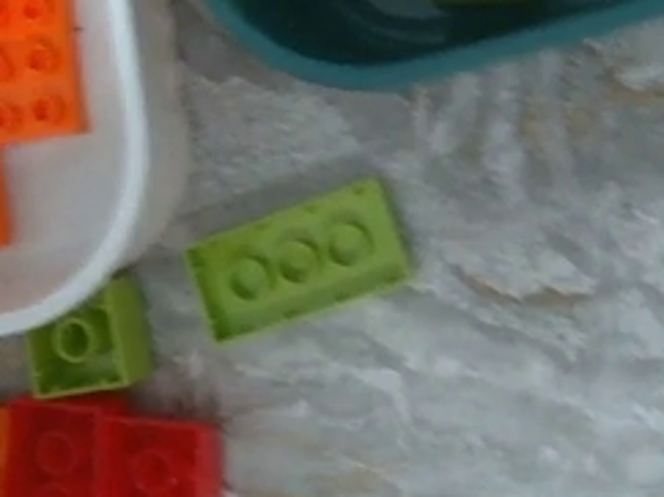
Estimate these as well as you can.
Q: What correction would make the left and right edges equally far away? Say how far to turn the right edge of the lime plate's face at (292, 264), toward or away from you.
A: turn it 18 deg away from me
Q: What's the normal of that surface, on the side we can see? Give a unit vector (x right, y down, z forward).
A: (-0.27, 0.07, -0.96)
